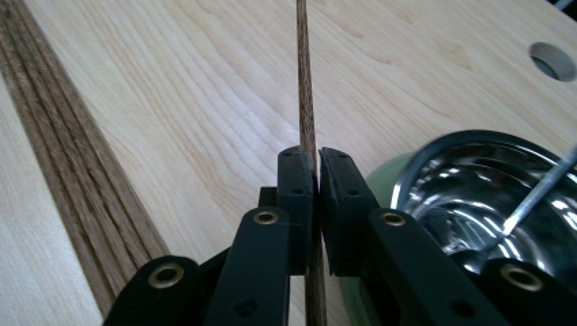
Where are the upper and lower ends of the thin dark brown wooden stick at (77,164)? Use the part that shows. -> (1,0) and (136,295)
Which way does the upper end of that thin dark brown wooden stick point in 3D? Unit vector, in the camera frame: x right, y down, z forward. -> x=-0.55, y=-0.79, z=0.27
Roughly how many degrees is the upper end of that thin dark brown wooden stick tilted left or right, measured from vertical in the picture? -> 25° left
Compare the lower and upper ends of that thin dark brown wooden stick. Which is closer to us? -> The lower end
